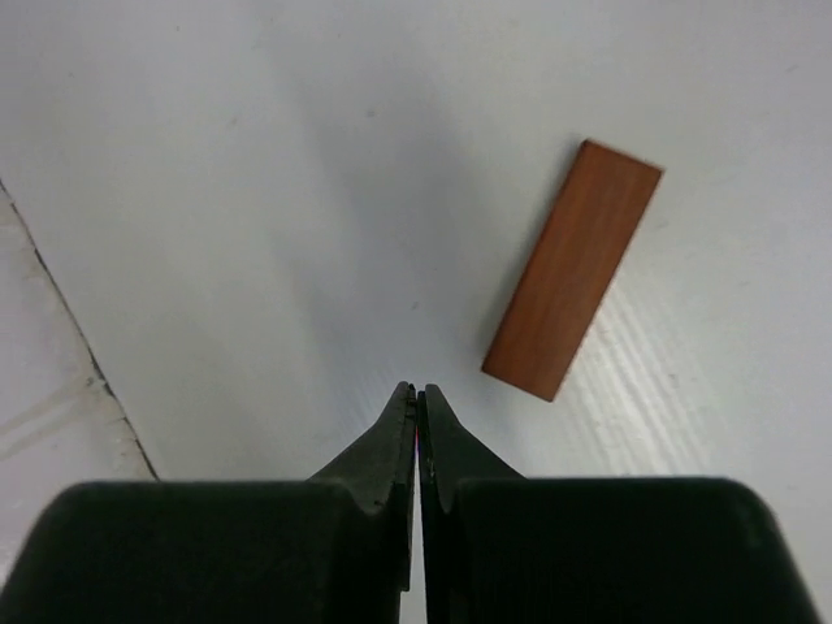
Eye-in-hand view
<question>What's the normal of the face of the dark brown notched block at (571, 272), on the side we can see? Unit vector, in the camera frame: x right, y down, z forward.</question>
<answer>(-0.17, 0.10, -0.98)</answer>
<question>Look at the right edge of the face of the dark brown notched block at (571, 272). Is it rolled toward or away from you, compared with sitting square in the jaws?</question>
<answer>Toward me</answer>
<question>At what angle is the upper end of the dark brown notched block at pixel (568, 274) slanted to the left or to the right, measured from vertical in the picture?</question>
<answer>To the right by 25°</answer>
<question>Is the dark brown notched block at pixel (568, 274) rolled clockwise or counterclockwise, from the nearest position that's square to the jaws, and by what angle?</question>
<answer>Clockwise by 29°</answer>
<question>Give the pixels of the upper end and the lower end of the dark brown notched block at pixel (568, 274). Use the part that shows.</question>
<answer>(625, 153) and (515, 386)</answer>
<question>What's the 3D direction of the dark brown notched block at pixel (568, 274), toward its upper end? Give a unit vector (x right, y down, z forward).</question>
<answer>(0.39, -0.91, -0.16)</answer>
